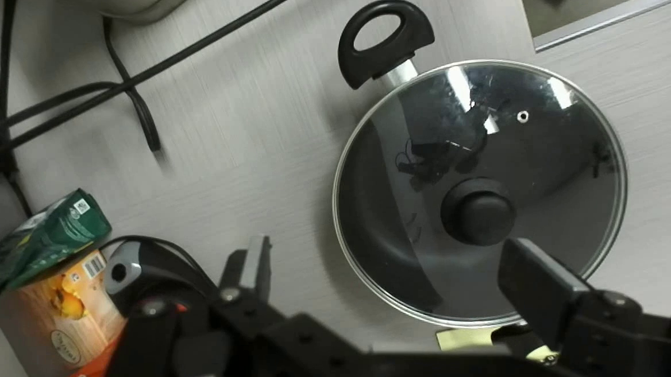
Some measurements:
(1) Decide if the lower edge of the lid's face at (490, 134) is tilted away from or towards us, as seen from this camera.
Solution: away
